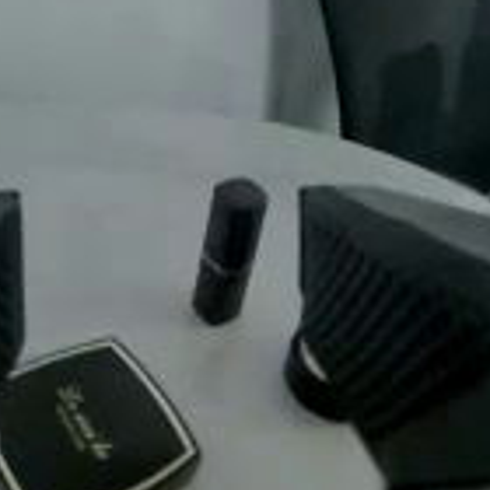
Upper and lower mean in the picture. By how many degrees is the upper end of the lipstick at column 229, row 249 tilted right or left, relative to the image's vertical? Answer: right by 13°
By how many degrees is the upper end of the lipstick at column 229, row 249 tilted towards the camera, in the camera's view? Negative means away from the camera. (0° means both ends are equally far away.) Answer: 41
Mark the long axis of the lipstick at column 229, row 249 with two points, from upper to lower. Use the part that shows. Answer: column 245, row 177 and column 211, row 324
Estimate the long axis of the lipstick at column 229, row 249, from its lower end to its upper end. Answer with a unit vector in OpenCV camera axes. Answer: [0.19, -0.75, -0.64]
